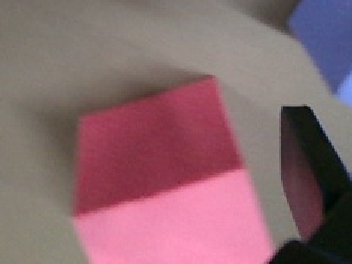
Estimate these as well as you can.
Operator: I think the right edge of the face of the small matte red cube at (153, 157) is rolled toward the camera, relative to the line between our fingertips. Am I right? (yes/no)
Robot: yes
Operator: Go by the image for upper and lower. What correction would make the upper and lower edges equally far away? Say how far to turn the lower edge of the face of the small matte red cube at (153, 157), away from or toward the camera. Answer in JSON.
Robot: {"turn": "away", "degrees": 50}
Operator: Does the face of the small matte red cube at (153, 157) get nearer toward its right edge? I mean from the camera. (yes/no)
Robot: yes
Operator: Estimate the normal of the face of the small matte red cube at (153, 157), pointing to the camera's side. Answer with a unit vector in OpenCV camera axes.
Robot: x=-0.27, y=-0.75, z=-0.60
